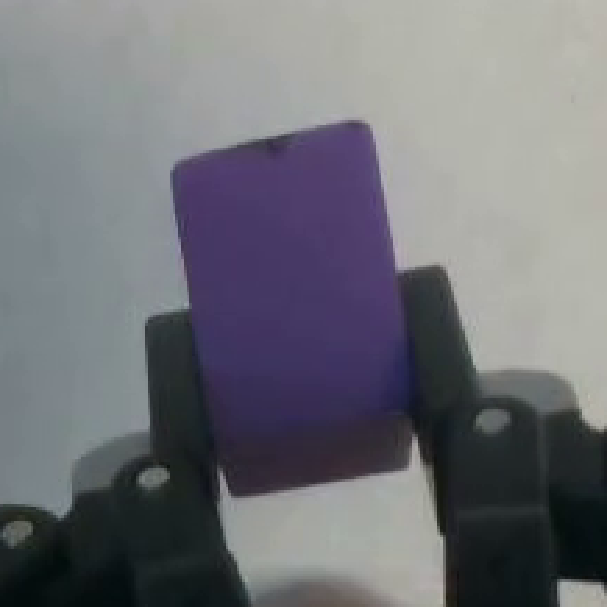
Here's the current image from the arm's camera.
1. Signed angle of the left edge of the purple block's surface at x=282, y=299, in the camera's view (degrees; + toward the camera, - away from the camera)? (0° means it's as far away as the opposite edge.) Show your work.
Normal (right, down, forward): [-0.04, -0.13, -0.99]
Result: -3
